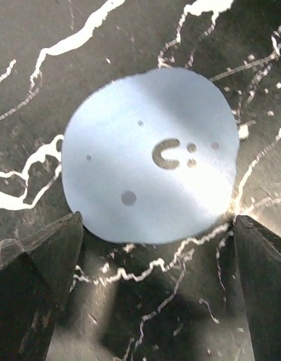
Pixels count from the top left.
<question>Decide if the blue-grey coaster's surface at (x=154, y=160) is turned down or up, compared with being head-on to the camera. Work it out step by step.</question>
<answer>Normal (right, down, forward): [-0.07, -0.09, -0.99]
Result: Up</answer>
